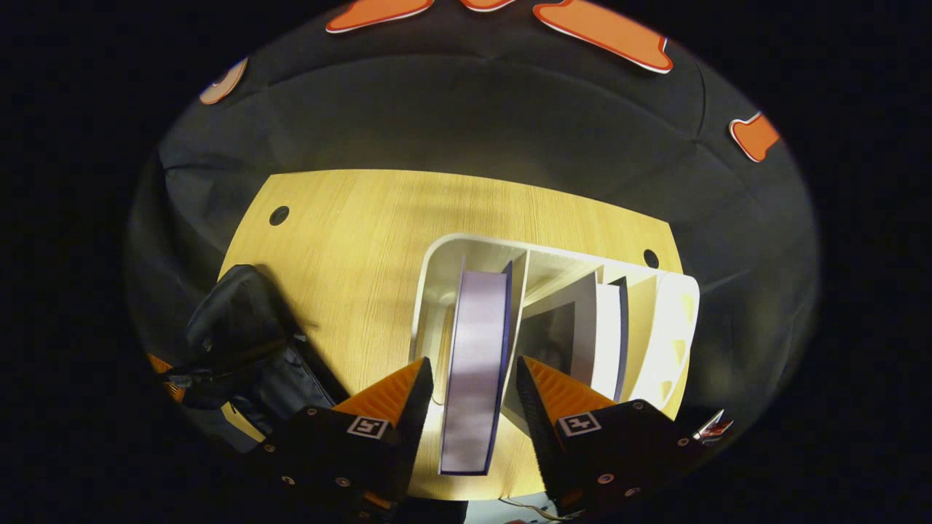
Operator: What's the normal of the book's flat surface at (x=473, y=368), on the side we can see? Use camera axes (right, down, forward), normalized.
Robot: x=0.14, y=-0.37, z=-0.92
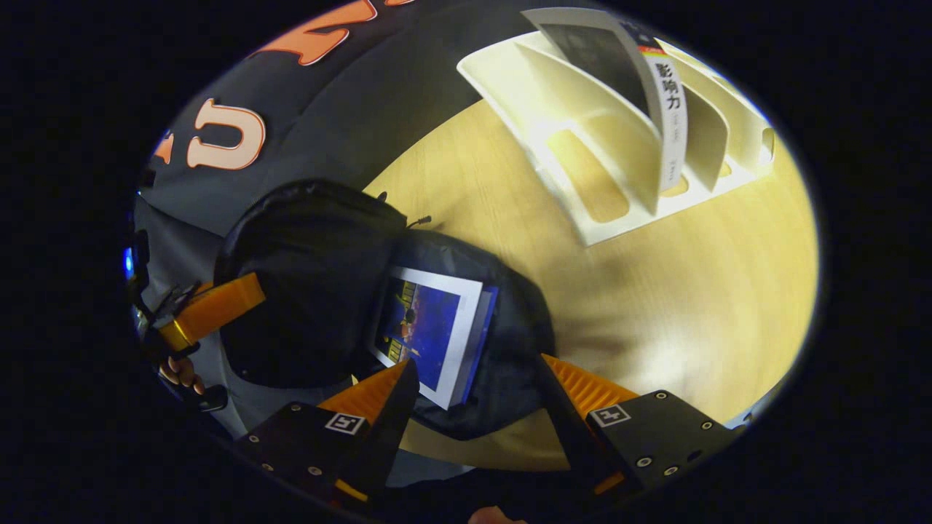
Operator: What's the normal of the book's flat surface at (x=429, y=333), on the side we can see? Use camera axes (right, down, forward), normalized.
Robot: x=-0.60, y=-0.22, z=-0.77
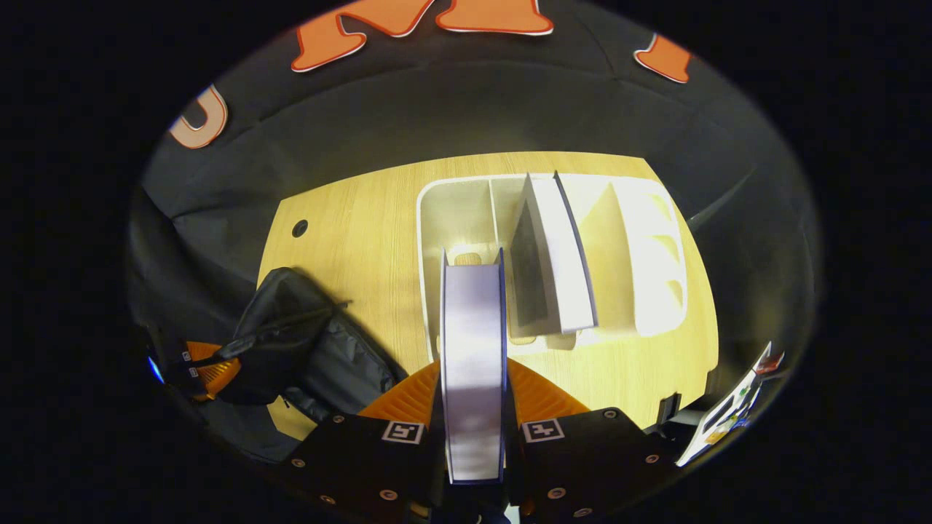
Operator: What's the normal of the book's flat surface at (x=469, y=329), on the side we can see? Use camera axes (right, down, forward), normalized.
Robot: x=-0.01, y=-0.31, z=-0.95
